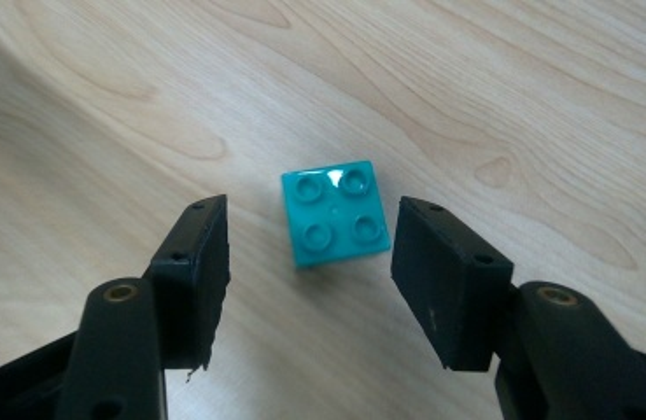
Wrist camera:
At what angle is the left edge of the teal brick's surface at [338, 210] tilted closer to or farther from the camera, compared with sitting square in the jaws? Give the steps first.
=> Normal (right, down, forward): [0.09, -0.13, -0.99]
Line between the fingertips: [0.99, 0.01, 0.13]
Result: 3 degrees farther
